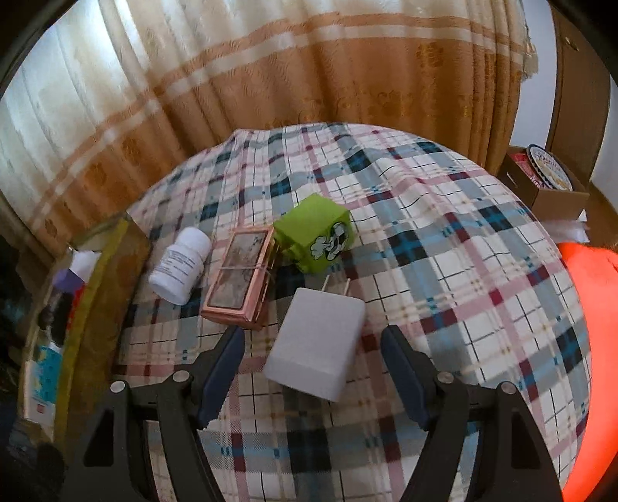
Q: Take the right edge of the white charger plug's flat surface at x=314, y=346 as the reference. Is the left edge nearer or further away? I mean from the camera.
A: further away
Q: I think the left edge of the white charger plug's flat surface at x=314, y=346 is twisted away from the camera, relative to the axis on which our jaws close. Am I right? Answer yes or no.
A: yes
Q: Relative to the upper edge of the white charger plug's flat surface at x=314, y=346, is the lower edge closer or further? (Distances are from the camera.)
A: closer
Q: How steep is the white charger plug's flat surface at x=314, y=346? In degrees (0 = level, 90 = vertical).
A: 4°
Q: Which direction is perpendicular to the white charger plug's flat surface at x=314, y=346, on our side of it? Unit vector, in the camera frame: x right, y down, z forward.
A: [-0.20, -0.61, -0.76]
